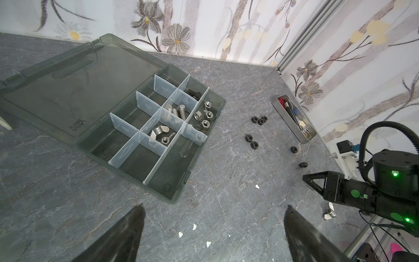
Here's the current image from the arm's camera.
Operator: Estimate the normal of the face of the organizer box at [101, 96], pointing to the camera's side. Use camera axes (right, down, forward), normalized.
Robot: [0.36, -0.48, -0.80]
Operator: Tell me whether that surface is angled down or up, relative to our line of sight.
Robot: Up
